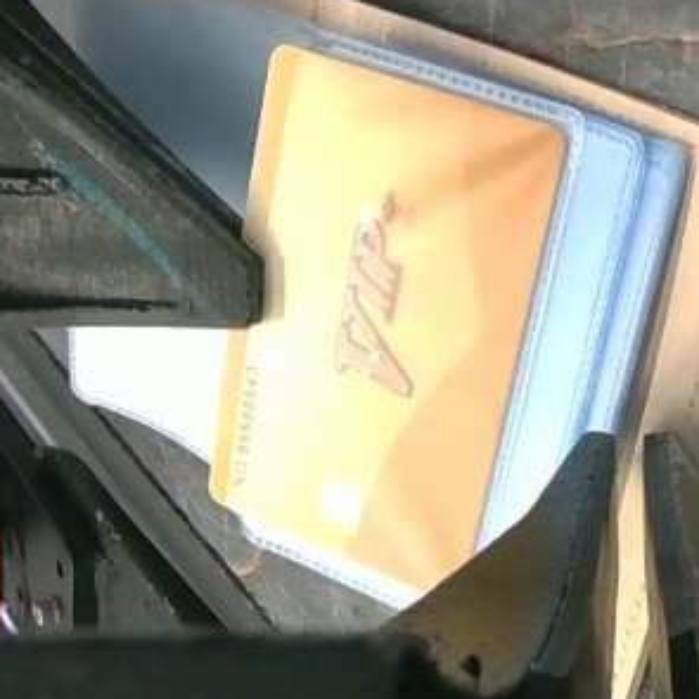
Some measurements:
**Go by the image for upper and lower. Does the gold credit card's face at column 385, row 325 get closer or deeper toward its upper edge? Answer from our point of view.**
Closer

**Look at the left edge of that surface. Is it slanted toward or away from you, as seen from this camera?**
Away

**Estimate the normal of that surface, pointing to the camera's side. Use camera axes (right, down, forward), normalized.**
(-0.62, 0.20, -0.76)

